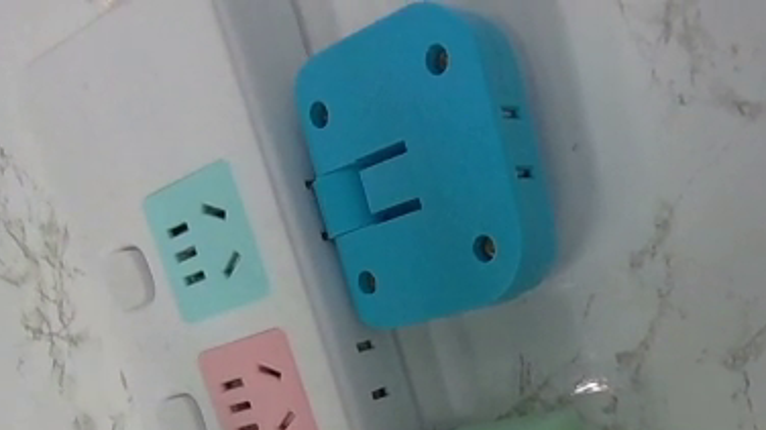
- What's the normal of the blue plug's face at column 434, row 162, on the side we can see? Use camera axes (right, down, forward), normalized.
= (-0.62, 0.06, -0.78)
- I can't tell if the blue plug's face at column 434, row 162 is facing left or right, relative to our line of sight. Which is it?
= left
